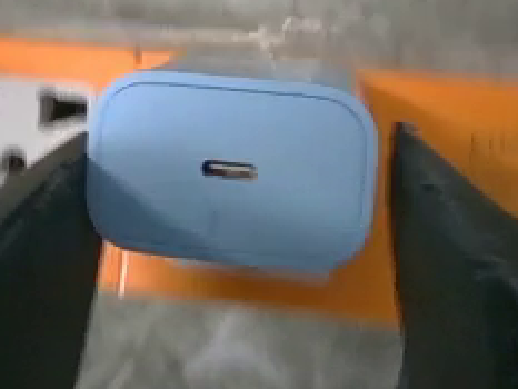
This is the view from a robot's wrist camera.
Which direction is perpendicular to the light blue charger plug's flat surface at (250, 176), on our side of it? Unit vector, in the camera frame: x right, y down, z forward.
[-0.17, 0.19, -0.97]

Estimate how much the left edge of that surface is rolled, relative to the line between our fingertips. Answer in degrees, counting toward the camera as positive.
-8

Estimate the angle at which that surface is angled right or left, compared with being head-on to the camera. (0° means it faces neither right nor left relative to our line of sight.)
left by 11°

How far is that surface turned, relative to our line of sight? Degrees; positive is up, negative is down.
-10

